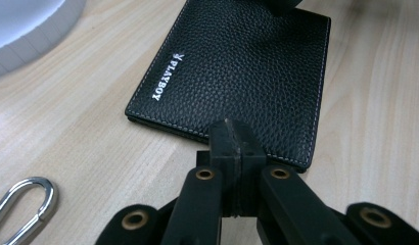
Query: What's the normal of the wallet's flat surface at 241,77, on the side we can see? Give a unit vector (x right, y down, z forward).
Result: [0.04, -0.43, -0.90]
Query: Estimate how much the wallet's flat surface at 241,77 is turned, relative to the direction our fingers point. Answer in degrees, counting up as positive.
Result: 43
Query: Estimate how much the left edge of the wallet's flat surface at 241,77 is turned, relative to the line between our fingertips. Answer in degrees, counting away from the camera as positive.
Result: -3
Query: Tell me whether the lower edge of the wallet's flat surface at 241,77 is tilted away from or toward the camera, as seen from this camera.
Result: toward
